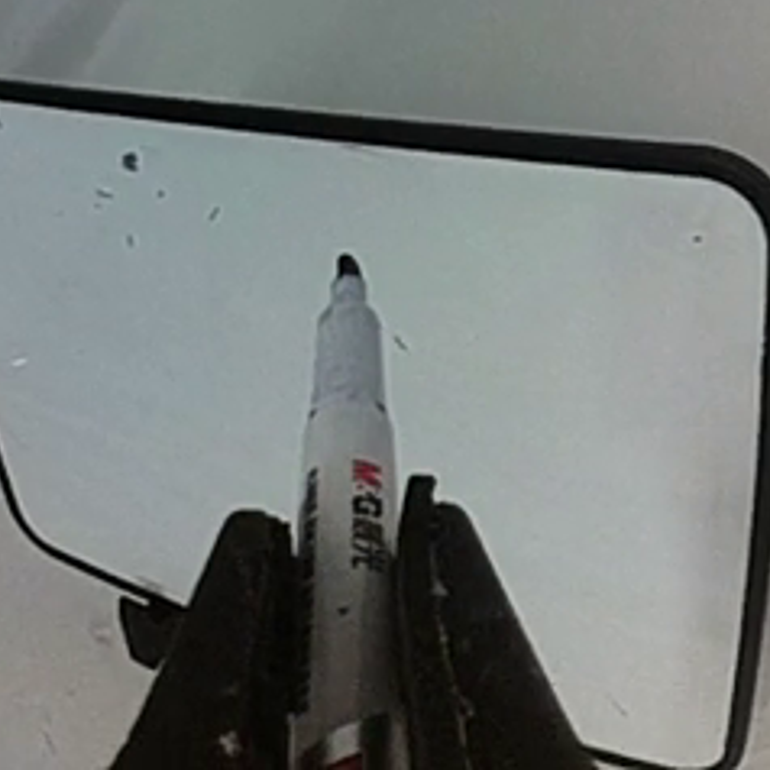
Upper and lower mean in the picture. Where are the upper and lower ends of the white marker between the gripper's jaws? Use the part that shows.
(351, 257) and (347, 769)
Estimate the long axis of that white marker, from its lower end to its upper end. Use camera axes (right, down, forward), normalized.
x=-0.02, y=-0.56, z=0.83
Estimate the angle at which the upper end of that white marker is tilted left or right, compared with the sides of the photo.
0°
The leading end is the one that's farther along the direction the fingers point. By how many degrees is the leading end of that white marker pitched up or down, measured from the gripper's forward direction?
12° down
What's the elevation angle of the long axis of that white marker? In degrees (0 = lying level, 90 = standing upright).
27°
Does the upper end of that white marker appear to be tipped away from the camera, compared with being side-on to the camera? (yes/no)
yes
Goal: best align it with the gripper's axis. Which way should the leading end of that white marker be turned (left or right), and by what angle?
turn it 1° left
